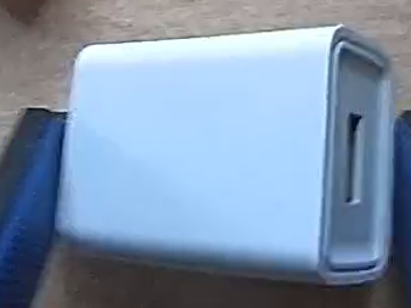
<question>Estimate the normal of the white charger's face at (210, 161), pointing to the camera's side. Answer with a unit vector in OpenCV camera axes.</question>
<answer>x=-0.45, y=-0.10, z=-0.89</answer>
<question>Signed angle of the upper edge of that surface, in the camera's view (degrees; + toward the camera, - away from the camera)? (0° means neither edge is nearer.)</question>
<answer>-6</answer>
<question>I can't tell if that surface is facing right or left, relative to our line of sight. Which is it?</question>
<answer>Left.</answer>
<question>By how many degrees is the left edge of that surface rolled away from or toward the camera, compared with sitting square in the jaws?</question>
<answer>26 degrees away.</answer>
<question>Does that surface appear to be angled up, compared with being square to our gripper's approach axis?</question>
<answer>Yes.</answer>
